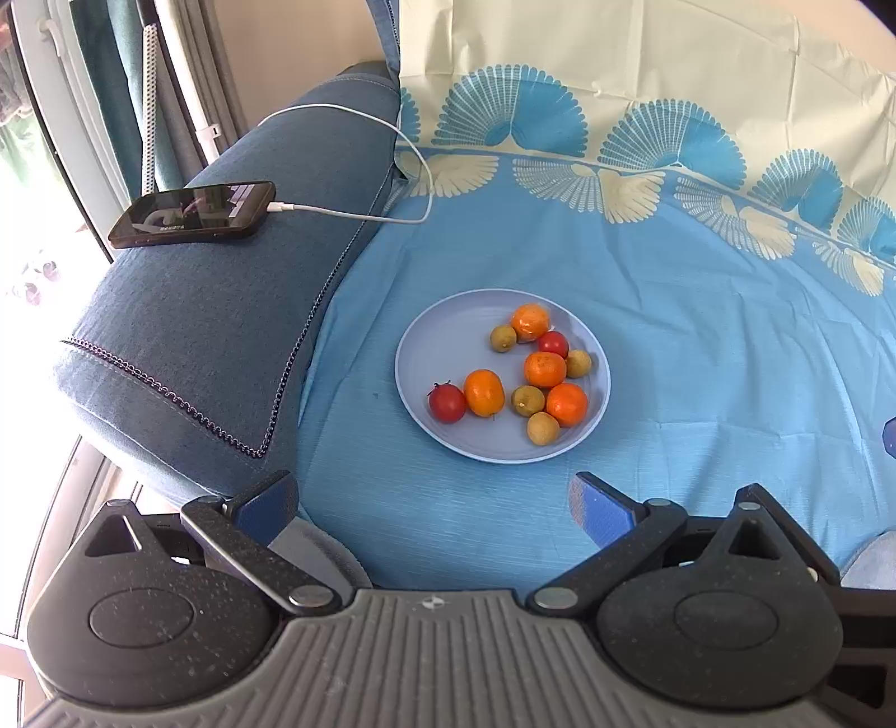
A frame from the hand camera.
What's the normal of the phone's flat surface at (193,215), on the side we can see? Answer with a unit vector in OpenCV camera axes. (0.11, -0.56, -0.82)
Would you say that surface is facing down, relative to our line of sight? No.
